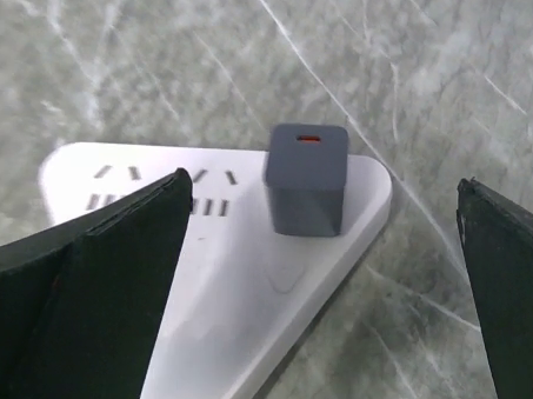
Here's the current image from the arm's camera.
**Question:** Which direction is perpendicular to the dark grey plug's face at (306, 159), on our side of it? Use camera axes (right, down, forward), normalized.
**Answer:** (-0.10, -0.49, -0.87)

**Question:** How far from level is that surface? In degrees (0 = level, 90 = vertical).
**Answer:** 15°

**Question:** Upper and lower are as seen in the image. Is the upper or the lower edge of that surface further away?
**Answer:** the upper edge

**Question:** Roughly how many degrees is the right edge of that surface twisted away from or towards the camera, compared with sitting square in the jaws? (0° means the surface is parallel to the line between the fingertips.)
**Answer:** 2° away from the camera

